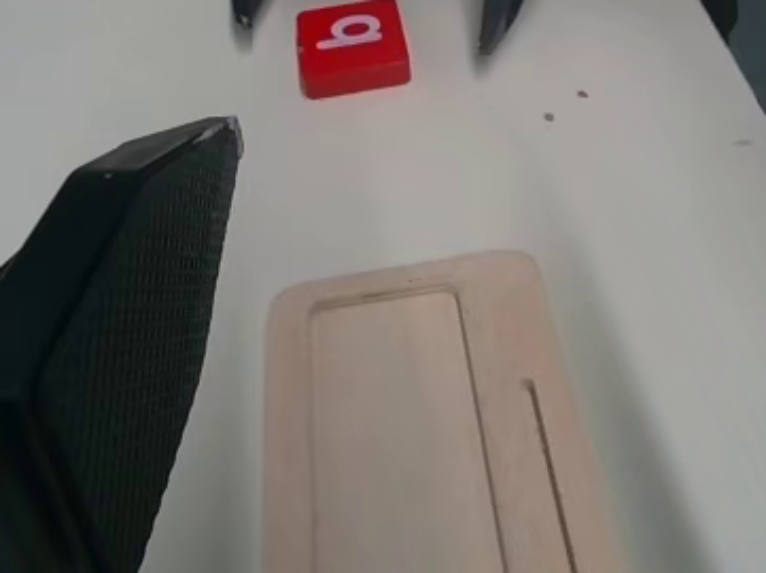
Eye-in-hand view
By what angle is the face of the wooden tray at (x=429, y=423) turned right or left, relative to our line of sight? 7 degrees left
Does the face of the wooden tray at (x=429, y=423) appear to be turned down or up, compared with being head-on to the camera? up
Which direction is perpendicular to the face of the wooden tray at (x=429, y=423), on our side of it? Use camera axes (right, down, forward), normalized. x=-0.15, y=-0.56, z=-0.81
